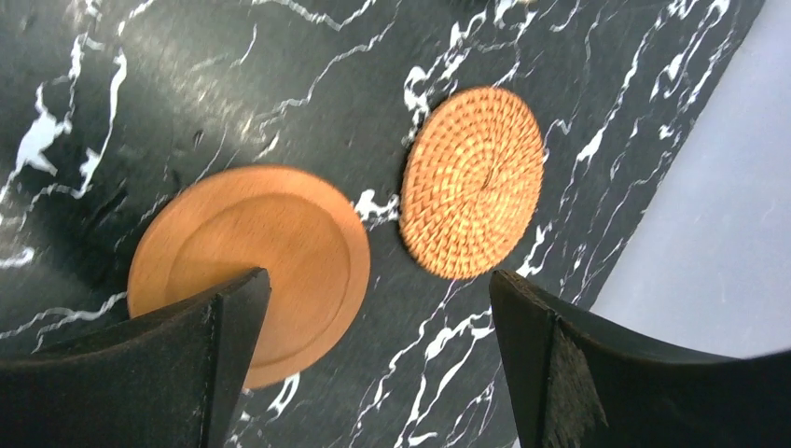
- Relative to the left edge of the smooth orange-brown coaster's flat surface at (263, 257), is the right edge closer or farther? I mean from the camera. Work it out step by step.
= Normal (right, down, forward): (0.47, 0.32, -0.83)
Result: farther
